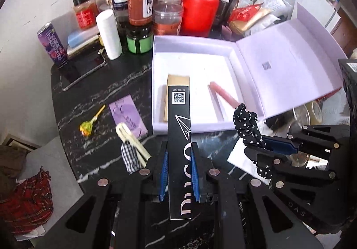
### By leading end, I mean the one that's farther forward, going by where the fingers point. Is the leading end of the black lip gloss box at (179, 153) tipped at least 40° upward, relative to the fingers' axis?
yes

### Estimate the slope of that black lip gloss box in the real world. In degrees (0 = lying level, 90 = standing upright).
11°

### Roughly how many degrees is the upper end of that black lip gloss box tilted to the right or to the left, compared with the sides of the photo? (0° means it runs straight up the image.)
to the left by 1°

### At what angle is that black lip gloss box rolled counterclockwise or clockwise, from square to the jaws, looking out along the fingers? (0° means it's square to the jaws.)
counterclockwise by 1°

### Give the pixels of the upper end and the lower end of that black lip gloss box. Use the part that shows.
(178, 85) and (179, 219)

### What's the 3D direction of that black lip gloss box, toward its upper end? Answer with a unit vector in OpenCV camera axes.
(-0.01, -0.99, 0.11)

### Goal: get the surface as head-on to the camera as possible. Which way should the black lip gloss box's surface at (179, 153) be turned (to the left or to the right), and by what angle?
turn it to the left by 4°

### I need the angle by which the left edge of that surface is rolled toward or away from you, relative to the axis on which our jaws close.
toward me by 2°

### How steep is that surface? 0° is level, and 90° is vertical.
11°

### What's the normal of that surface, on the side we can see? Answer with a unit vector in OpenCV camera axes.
(0.06, -0.11, -0.99)

